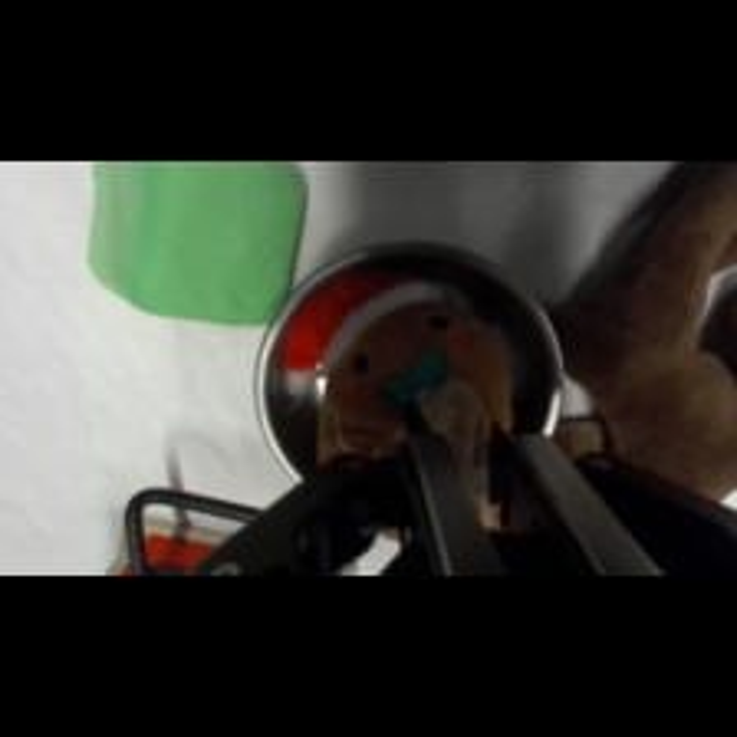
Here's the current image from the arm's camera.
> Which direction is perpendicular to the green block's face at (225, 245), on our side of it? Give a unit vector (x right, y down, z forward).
(0.52, 0.47, -0.71)
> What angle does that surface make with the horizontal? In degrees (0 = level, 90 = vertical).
36°
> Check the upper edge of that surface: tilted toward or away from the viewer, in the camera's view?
Toward
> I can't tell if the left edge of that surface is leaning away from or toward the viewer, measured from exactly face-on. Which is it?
Toward
